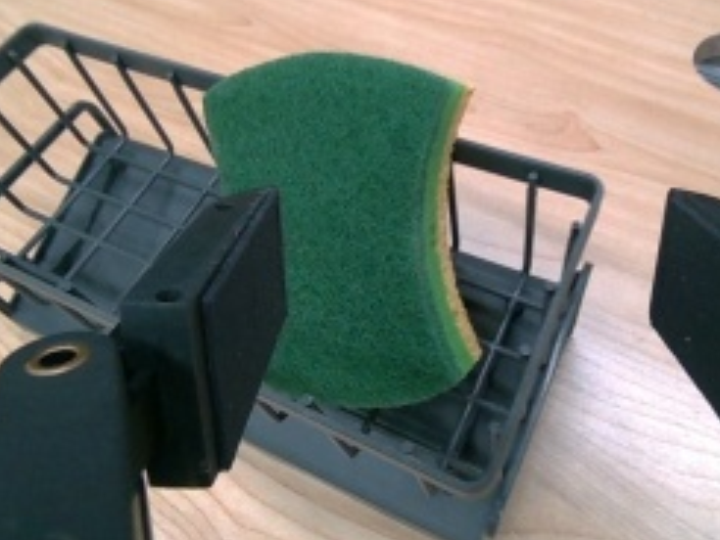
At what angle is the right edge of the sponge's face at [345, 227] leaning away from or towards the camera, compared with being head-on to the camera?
26° towards
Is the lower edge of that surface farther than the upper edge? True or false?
True
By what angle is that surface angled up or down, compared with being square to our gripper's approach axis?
11° up
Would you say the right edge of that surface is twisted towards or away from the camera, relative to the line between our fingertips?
Towards
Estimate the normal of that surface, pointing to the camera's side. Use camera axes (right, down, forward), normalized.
x=-0.42, y=0.20, z=-0.89
